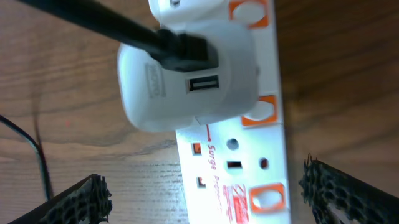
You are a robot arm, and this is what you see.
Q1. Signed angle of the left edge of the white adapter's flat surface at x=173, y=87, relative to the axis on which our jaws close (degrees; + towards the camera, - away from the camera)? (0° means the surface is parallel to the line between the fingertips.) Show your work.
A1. Normal (right, down, forward): x=-0.21, y=0.17, z=-0.96
Line between the fingertips: x=1.00, y=0.01, z=0.00
Result: -12

